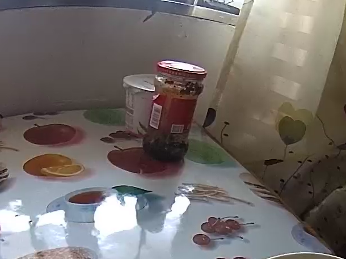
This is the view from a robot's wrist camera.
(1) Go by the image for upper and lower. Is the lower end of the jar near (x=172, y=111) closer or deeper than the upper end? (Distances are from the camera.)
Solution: Deeper.
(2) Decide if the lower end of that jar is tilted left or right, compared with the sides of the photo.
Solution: Left.
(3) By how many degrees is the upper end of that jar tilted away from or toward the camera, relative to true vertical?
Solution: 1° away from the camera.
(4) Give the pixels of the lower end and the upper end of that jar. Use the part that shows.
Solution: (x=162, y=160) and (x=183, y=62)
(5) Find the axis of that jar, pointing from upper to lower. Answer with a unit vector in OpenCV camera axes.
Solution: [-0.18, 0.92, 0.34]
